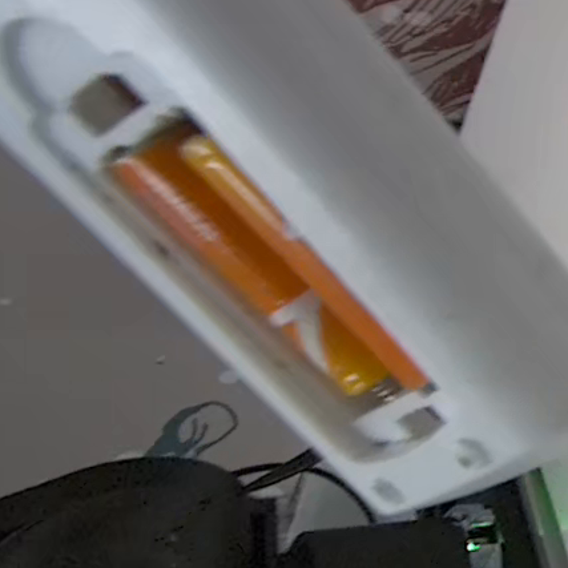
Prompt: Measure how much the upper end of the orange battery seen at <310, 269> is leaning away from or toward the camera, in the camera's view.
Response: Toward by 5 deg.

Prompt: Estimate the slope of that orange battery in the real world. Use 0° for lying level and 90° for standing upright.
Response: 45 deg.

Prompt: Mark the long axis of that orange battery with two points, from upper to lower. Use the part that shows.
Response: <185, 135> and <422, 389>

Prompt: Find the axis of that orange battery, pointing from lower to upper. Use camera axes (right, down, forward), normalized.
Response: x=-0.61, y=-0.79, z=-0.08

